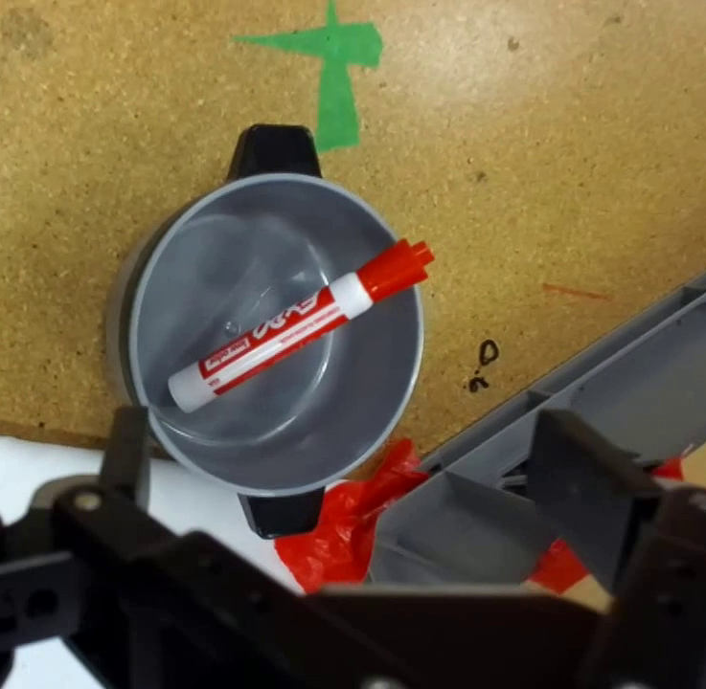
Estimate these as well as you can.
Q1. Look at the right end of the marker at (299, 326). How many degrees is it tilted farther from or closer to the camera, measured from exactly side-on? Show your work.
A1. Ends: right (428, 247); left (175, 401)
Axis, left to right (right, down, forward): (0.85, -0.51, -0.07)
Result: closer by 7°

